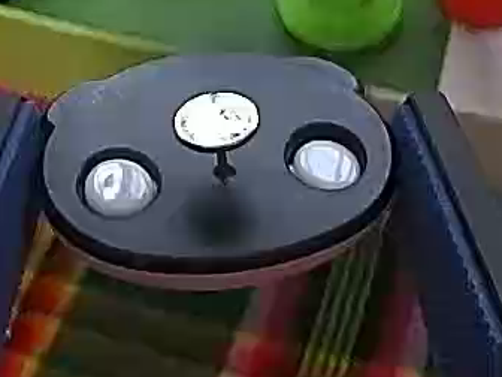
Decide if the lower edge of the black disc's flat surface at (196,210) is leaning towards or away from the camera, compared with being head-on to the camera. Towards
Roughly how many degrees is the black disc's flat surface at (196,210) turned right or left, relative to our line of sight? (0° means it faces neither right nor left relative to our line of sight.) 7° left
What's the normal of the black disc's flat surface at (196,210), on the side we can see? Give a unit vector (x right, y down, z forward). [-0.05, -0.60, -0.80]
